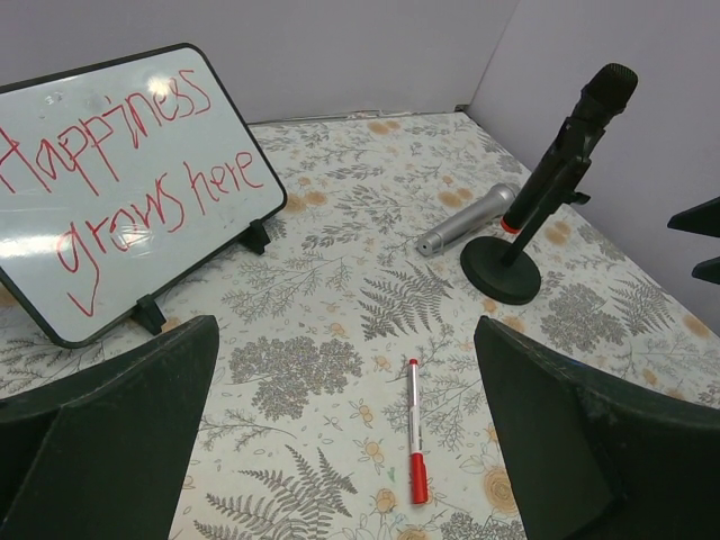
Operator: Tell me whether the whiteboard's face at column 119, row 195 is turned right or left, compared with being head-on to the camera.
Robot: right
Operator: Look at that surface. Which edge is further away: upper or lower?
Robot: upper
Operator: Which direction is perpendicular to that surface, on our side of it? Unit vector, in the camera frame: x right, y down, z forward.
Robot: x=0.71, y=-0.18, z=-0.68
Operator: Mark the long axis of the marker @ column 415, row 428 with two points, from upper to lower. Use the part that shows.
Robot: column 411, row 359 and column 419, row 503
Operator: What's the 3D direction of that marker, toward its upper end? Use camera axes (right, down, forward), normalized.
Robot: x=0.04, y=-0.71, z=0.70
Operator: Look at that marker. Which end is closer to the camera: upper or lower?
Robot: lower
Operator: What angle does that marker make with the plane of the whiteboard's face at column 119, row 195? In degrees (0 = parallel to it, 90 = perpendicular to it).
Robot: 19°
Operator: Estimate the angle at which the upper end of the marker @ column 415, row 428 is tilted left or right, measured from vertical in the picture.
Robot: left by 3°
